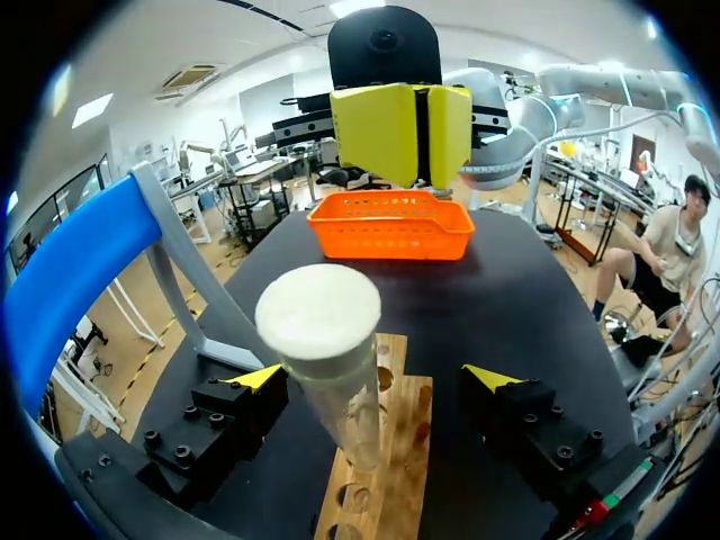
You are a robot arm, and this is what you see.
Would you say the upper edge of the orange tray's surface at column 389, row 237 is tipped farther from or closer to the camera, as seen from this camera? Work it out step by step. Normal (right, down, forward): (-0.16, 0.72, -0.67)
Result: Closer to the camera.
